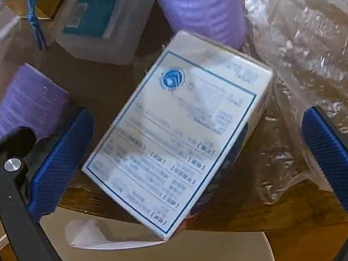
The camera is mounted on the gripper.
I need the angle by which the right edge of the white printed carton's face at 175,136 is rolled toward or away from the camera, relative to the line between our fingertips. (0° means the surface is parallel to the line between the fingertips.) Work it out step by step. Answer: Normal (right, down, forward): (-0.28, -0.19, -0.94)
Line between the fingertips: (1.00, 0.02, -0.10)
Result: toward by 11 deg
